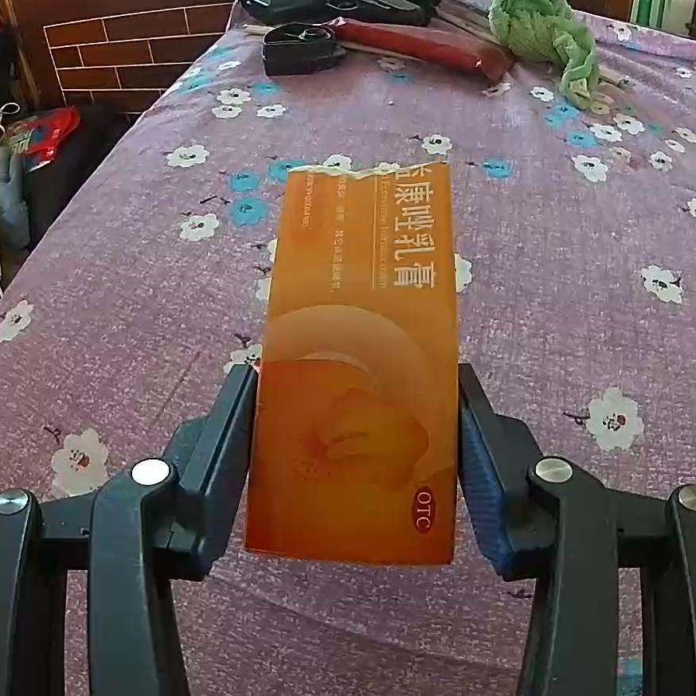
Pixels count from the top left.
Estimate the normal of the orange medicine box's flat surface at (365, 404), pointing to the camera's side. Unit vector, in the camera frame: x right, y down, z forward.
(-0.14, -0.28, -0.95)
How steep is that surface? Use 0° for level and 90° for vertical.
20°
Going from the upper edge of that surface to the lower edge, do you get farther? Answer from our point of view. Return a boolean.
False
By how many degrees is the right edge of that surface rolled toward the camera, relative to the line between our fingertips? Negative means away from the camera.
8
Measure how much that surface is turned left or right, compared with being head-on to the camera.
Left by 6°
